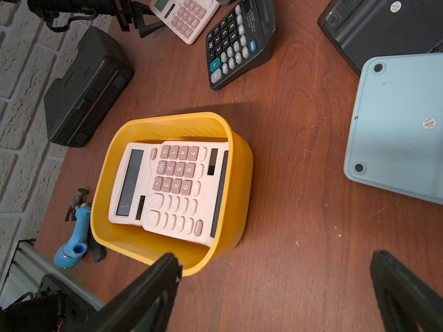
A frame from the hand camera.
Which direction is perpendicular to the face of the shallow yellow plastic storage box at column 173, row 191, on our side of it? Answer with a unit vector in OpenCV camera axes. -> x=-0.56, y=-0.19, z=-0.81
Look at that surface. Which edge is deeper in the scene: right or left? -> left
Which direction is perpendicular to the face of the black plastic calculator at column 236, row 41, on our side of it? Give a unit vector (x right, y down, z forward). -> x=-0.74, y=-0.15, z=-0.65
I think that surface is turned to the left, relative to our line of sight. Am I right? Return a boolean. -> true
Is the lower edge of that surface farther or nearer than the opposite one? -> nearer
